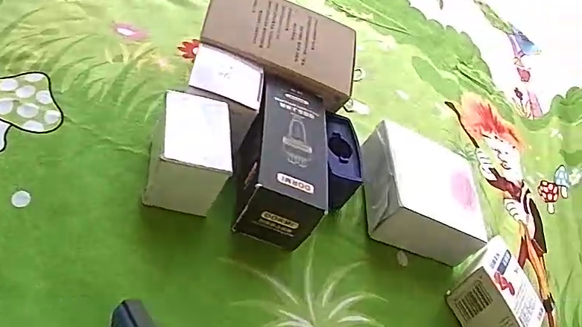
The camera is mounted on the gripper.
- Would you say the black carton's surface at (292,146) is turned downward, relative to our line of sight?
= no
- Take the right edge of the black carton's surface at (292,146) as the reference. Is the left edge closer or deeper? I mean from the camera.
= closer
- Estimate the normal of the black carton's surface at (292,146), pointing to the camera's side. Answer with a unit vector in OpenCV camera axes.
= x=0.42, y=-0.61, z=-0.67
